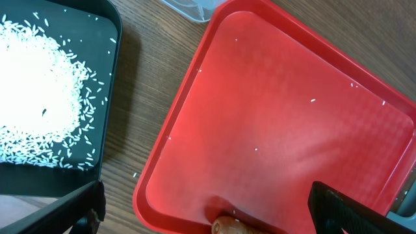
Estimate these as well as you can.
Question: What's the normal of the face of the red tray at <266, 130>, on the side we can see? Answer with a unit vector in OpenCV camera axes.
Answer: [0.24, 0.21, -0.95]

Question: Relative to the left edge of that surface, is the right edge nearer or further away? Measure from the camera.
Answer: further away

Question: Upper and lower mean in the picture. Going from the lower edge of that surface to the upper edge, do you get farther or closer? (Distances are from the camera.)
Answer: closer

